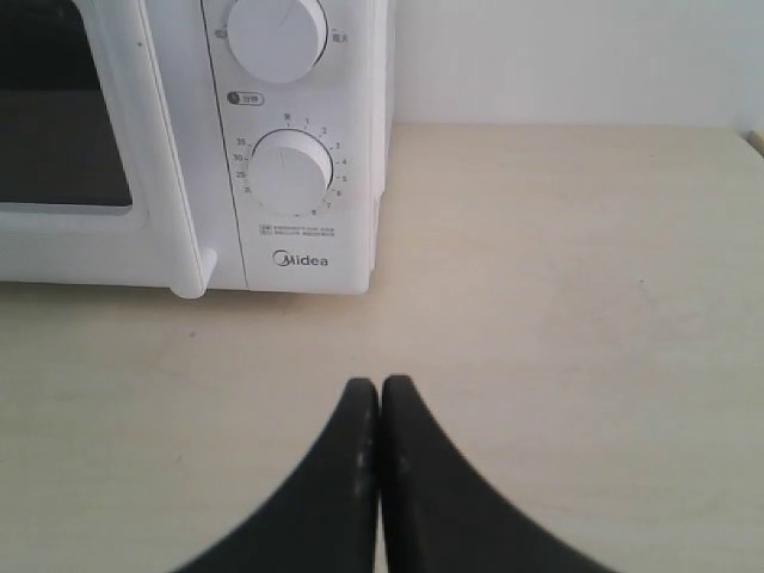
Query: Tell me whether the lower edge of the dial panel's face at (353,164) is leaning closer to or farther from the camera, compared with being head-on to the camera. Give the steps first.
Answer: Normal (right, down, forward): (-0.06, 0.64, -0.76)
Result: farther
